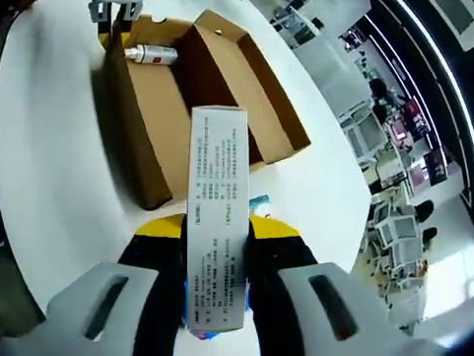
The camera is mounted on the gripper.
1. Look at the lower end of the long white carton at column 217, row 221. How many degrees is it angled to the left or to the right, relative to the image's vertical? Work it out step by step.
Ends: lower column 213, row 331; upper column 218, row 106
Result: 1 deg left
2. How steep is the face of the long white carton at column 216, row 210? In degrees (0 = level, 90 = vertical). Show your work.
Normal (right, down, forward): [0.17, -0.09, -0.98]
Up: [0.63, -0.30, -0.72]
Result: 33 deg
